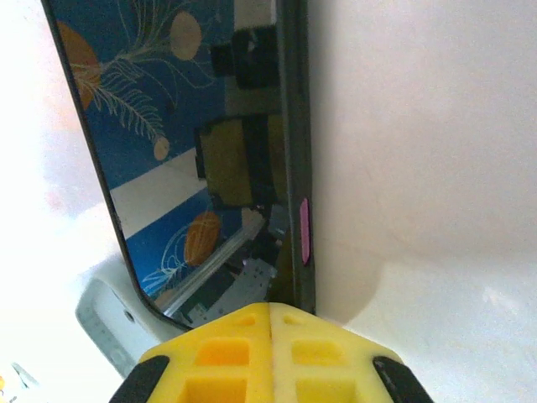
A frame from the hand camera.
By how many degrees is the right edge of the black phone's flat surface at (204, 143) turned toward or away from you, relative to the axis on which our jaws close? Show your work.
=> Normal (right, down, forward): [-0.48, 0.35, -0.80]
Line between the fingertips: [1.00, 0.01, 0.00]
Result: 29 degrees toward
